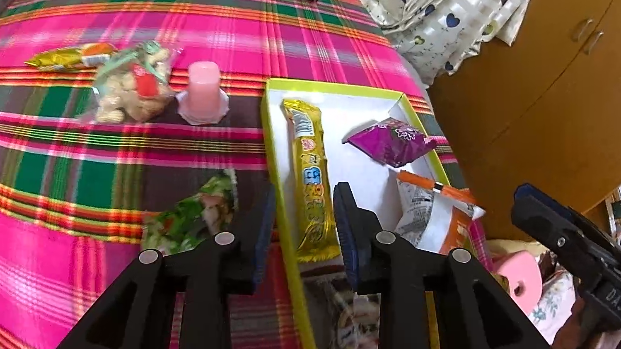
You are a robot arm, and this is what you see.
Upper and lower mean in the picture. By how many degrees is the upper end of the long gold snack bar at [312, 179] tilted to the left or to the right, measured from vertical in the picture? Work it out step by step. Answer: Ends: upper [305, 97]; lower [318, 261]
Result: 5° to the left
